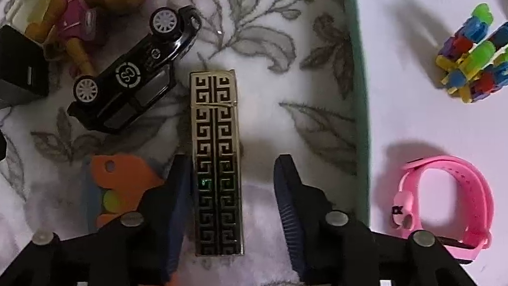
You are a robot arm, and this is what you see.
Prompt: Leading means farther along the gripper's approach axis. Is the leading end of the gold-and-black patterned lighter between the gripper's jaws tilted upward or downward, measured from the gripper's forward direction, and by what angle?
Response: 59° up

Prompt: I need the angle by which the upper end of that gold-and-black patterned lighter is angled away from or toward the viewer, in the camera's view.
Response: 2° away

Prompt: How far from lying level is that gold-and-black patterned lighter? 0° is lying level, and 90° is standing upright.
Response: 1°

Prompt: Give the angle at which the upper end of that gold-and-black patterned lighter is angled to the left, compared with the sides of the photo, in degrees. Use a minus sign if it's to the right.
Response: 4

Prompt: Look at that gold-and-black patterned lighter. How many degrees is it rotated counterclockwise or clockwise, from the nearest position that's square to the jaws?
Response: 5° CCW

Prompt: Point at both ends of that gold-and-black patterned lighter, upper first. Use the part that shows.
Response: (210, 70) and (223, 256)

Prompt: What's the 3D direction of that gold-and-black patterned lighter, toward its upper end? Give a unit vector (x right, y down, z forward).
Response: [-0.09, -0.99, 0.08]

